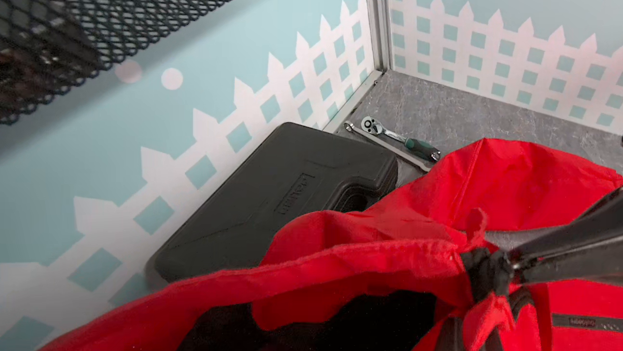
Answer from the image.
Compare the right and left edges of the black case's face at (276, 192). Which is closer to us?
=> The right edge
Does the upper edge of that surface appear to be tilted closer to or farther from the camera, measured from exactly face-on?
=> Farther from the camera
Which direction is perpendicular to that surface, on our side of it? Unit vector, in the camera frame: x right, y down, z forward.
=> x=-0.25, y=-0.62, z=-0.75
